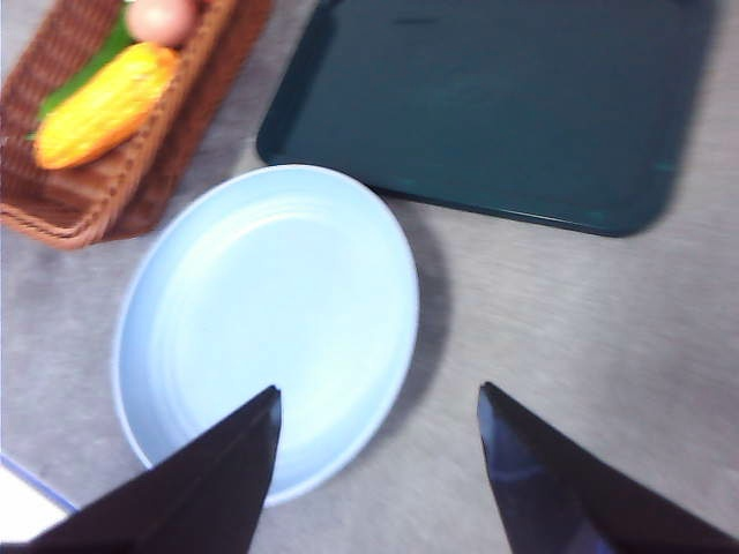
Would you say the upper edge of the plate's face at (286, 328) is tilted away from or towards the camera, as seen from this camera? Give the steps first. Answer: Normal (right, down, forward): (-0.38, -0.35, -0.86)
Result: away from the camera
